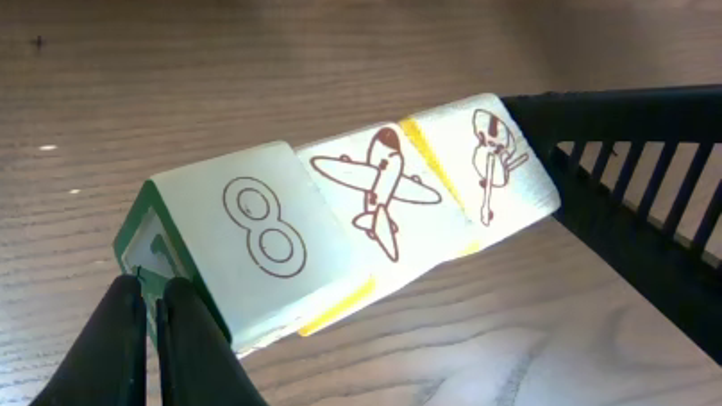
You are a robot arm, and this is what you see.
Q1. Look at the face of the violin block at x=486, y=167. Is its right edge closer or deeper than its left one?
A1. Deeper.

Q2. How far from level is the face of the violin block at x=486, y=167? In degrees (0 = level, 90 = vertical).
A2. 20°.

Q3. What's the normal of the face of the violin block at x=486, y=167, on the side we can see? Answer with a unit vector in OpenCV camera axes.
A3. (0.64, -0.23, -0.73)

